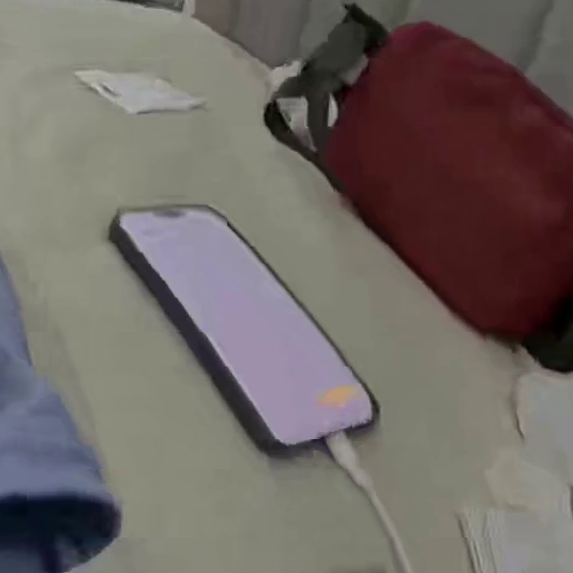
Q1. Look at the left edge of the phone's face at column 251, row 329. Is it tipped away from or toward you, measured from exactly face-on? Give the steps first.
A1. Normal (right, down, forward): x=0.44, y=-0.76, z=-0.49
Result: toward me

